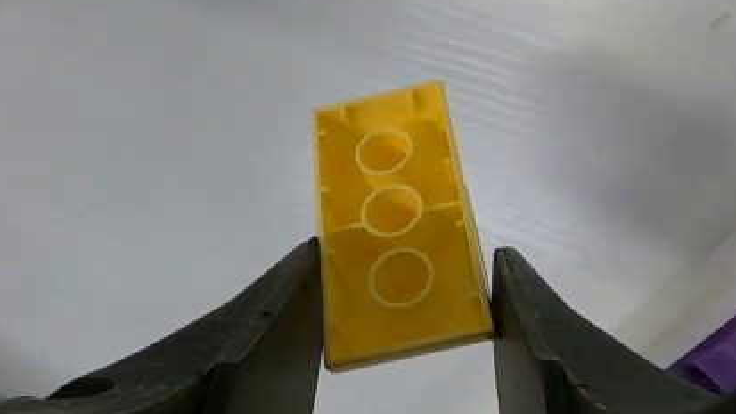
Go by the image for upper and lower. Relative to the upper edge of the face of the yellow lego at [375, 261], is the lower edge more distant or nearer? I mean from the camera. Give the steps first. Normal (right, down, forward): x=-0.27, y=-0.54, z=-0.80
Result: nearer
